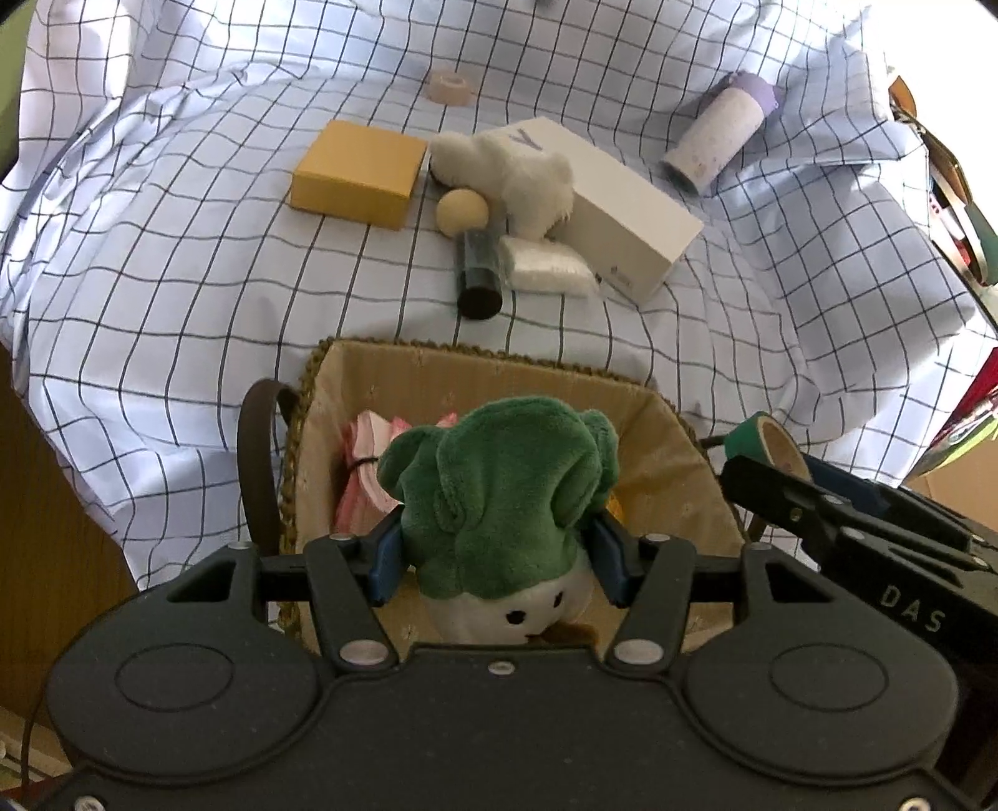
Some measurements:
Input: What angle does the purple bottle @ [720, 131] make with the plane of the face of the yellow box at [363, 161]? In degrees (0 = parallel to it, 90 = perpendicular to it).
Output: 51 deg
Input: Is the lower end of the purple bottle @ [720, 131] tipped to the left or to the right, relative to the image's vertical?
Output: Left
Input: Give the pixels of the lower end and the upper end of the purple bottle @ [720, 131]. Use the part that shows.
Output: [675, 186] and [764, 77]
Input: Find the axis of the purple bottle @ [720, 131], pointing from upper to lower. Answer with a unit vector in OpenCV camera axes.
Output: (-0.60, 0.74, 0.29)
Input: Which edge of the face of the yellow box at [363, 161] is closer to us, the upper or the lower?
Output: Lower
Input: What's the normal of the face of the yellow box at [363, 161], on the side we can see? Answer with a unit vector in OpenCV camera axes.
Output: (0.35, -0.43, -0.83)
